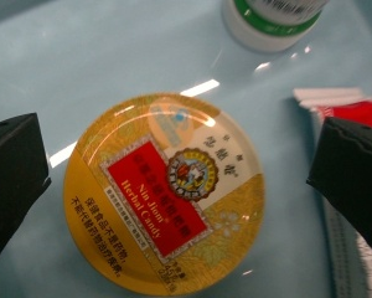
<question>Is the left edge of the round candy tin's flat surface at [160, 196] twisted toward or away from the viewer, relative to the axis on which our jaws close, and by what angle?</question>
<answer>1° toward</answer>
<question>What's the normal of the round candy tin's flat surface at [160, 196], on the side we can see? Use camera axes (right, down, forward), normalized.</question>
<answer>[0.12, -0.06, -0.99]</answer>
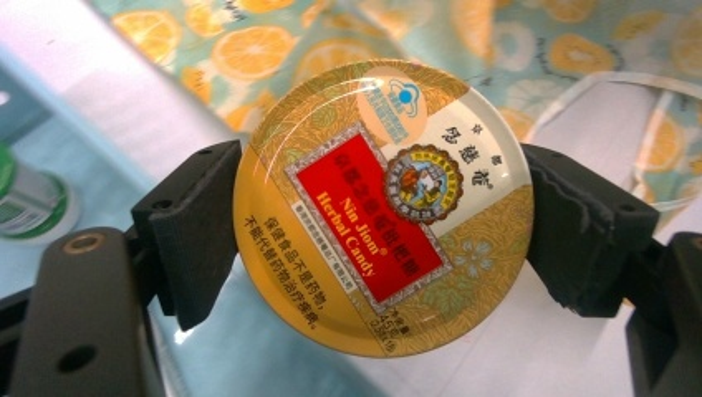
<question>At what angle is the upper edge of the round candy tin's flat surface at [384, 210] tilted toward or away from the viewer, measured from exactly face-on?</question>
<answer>5° toward</answer>
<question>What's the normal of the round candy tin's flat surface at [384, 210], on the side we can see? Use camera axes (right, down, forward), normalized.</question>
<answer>[-0.04, 0.05, -1.00]</answer>
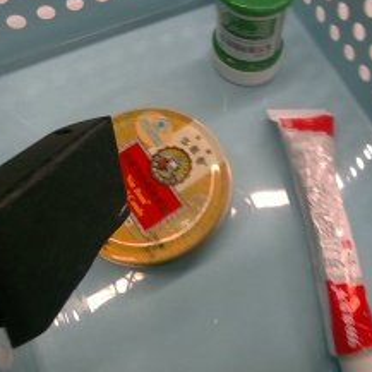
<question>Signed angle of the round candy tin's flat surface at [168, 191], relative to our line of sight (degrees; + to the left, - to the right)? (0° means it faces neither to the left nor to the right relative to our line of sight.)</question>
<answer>10</answer>
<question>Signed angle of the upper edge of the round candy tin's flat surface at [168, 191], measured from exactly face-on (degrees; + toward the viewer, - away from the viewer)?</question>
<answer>-17</answer>
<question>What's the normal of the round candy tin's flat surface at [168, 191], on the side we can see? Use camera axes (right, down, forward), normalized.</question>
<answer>[-0.12, -0.29, -0.95]</answer>
